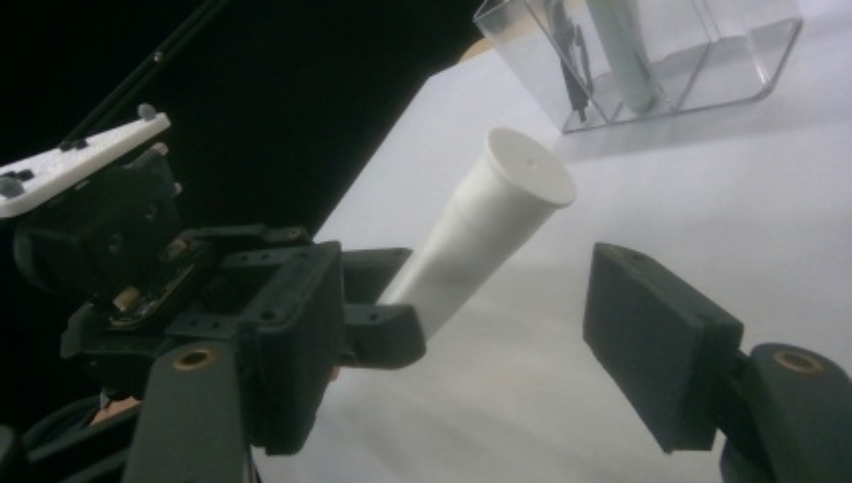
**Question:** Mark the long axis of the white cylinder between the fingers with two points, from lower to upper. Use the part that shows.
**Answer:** (400, 320) and (551, 153)

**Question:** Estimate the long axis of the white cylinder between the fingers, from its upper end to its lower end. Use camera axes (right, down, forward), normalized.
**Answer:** x=-0.48, y=0.60, z=0.64

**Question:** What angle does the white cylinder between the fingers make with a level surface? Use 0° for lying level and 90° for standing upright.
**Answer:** 19 degrees.

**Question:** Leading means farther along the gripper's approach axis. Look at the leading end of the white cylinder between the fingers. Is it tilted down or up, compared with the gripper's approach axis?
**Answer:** Down.

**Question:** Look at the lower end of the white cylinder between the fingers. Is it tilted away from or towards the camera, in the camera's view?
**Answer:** Away.

